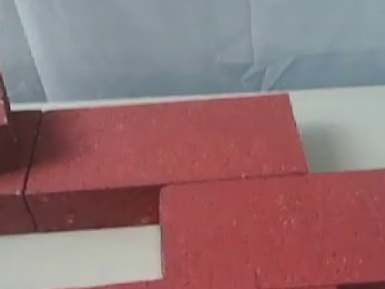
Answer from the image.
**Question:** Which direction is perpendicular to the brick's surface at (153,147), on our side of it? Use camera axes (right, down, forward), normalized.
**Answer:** [-0.07, -0.77, -0.63]

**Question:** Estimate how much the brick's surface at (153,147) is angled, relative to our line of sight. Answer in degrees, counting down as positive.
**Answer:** -51

